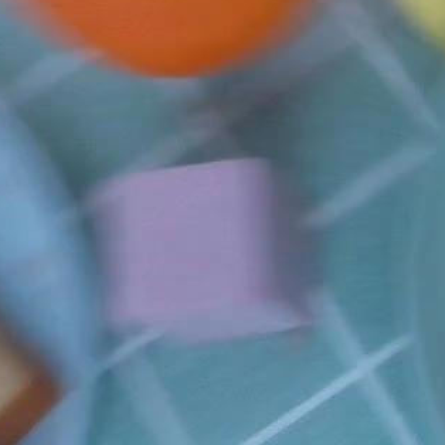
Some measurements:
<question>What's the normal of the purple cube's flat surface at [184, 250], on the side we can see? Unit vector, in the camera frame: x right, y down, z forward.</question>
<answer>(-0.37, -0.15, -0.92)</answer>
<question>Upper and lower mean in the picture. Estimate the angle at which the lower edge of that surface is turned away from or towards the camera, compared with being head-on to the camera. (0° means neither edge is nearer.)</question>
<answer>8 degrees towards</answer>
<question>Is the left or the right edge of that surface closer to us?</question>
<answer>right</answer>
